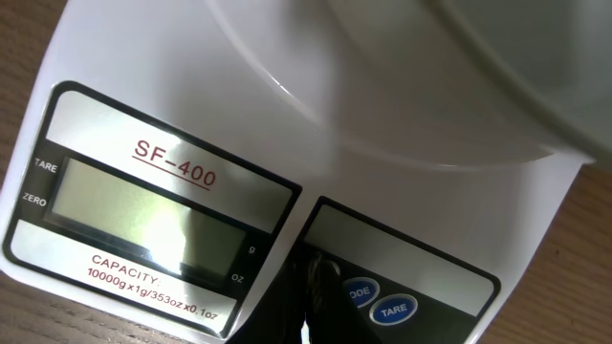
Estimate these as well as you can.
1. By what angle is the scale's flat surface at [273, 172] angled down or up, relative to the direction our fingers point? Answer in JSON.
{"direction": "up", "degrees": 14}
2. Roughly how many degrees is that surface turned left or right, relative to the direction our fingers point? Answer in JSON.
{"direction": "right", "degrees": 5}
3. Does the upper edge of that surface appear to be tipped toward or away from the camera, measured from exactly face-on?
toward
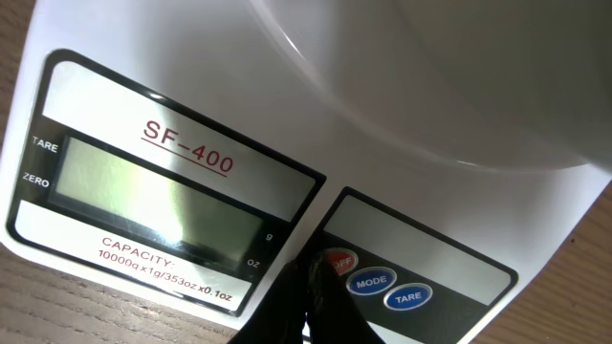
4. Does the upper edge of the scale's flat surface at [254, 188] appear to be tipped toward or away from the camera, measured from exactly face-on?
toward
